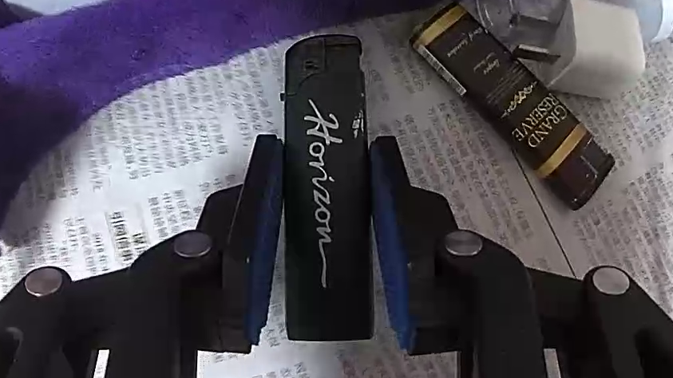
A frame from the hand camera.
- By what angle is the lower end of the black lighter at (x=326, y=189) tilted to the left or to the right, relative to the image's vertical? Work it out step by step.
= Ends: lower (x=329, y=342); upper (x=323, y=34)
Result: 1 deg right.
